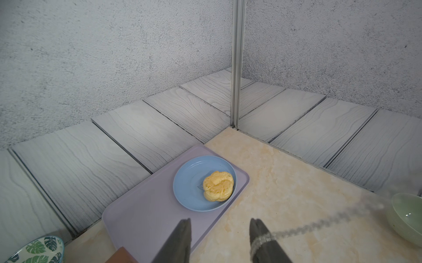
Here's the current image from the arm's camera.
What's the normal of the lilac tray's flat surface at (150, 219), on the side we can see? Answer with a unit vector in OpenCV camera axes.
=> x=-0.02, y=-0.79, z=-0.61
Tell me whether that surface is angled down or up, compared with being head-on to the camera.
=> Up.
